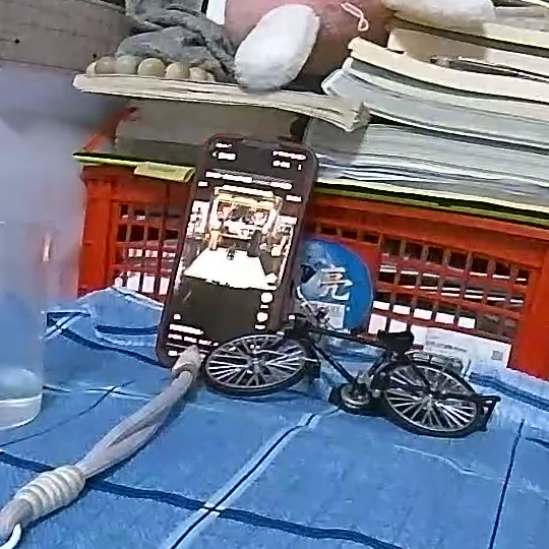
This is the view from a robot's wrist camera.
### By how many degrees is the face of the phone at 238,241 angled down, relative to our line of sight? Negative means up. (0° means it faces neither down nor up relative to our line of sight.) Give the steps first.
Normal (right, down, forward): [-0.22, -0.10, -0.97]
Result: -8

